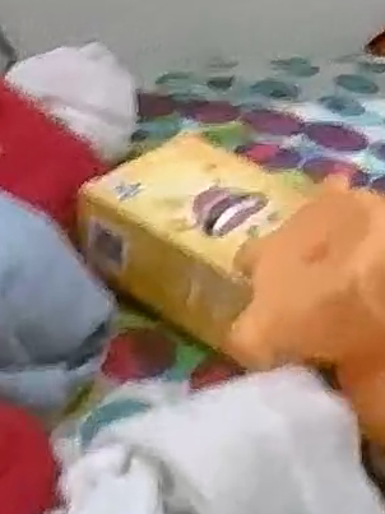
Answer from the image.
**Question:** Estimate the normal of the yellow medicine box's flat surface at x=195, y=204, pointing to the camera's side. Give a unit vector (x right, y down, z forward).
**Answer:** (0.11, -0.76, -0.64)

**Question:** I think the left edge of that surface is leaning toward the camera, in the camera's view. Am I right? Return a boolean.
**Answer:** True

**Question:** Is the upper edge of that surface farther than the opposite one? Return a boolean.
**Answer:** True

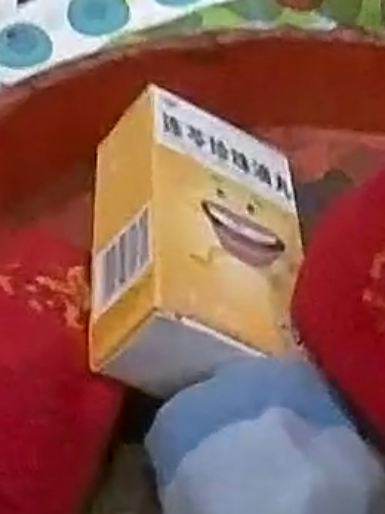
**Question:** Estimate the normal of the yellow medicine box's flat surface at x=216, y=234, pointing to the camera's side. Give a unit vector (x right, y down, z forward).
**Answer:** (0.57, -0.58, -0.59)

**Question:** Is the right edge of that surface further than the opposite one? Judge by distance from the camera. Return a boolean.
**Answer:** True

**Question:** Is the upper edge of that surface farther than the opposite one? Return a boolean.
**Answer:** True

